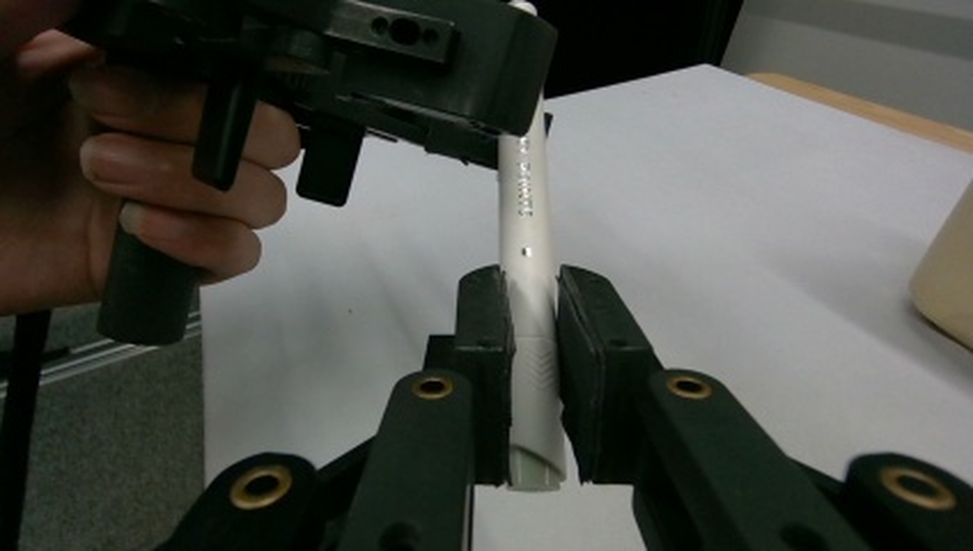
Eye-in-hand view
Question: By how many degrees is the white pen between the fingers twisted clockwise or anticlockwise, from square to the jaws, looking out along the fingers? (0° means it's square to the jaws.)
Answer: 1 deg anticlockwise.

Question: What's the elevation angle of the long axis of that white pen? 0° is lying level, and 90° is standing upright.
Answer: 28 deg.

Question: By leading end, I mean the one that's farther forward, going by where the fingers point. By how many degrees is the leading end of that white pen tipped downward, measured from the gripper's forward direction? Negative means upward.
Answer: -48

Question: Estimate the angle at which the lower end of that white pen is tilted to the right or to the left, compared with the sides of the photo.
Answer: 3 deg right.

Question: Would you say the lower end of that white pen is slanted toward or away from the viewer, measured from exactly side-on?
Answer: Toward.

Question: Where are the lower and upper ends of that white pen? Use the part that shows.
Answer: (542, 489) and (520, 101)

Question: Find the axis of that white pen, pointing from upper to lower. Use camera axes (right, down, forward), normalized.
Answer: x=0.02, y=0.91, z=-0.41

